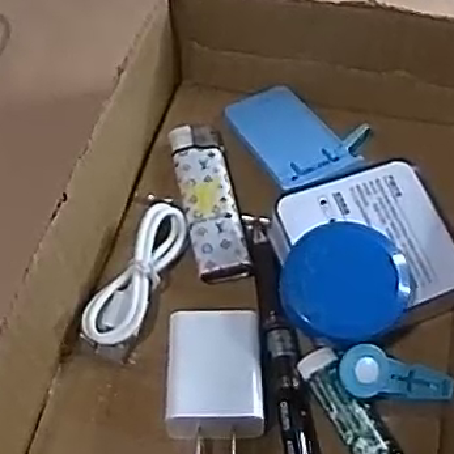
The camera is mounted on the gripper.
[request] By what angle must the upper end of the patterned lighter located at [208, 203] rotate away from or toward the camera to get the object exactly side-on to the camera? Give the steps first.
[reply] Ends: upper [189, 124]; lower [227, 281]
Axis, lower to upper (right, down, forward): x=-0.21, y=-0.83, z=0.51
Result: Turn it 33 degrees toward the camera
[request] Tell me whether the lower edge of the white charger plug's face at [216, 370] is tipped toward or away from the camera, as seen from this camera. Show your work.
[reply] Normal (right, down, forward): x=-0.02, y=-0.57, z=-0.82
Result: Toward
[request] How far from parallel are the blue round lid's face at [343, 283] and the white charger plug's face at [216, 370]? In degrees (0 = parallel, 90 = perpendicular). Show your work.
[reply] Normal (right, down, forward): x=0.12, y=-0.44, z=-0.89
Other normal: x=-0.02, y=-0.57, z=-0.82
Result: 12 degrees
